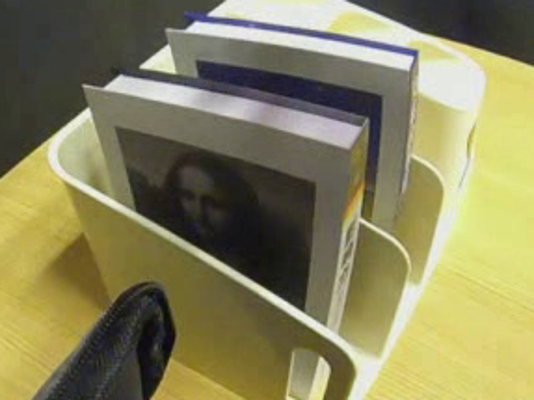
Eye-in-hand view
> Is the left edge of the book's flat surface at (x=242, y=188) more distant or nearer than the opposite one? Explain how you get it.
Normal (right, down, forward): [-0.50, 0.55, -0.67]
Result: more distant
